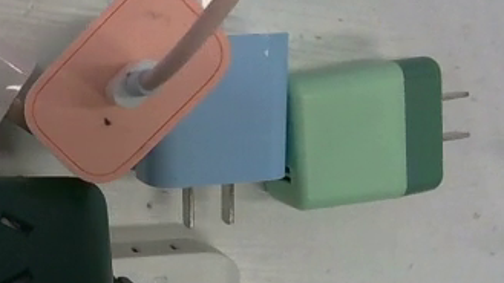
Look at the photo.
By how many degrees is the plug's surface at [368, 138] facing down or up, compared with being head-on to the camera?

8° down

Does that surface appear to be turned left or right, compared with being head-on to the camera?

right

